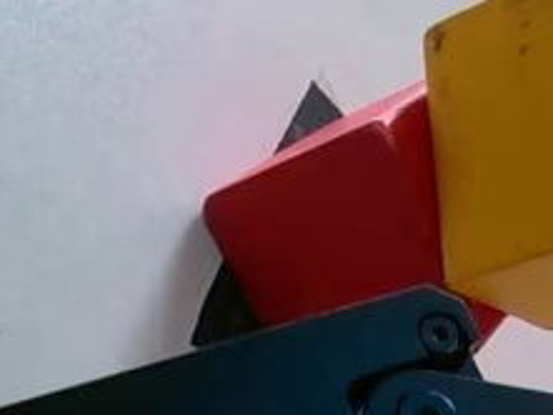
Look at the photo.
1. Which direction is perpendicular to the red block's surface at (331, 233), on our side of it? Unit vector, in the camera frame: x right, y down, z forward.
x=-0.54, y=0.30, z=-0.79
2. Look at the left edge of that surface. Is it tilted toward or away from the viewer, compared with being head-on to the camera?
Away from the viewer.
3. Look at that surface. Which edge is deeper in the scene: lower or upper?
The lower edge.
